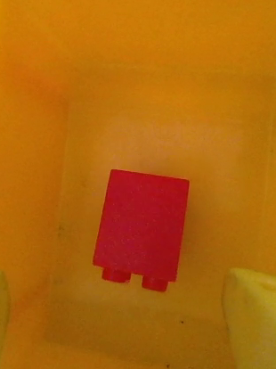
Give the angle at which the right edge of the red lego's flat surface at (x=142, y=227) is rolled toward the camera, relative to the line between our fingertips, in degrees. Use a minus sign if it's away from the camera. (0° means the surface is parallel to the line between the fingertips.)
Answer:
10
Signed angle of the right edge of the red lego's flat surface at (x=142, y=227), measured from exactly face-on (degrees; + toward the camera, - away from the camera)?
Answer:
5
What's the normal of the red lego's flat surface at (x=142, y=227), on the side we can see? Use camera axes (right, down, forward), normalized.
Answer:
(-0.10, 0.03, -0.99)
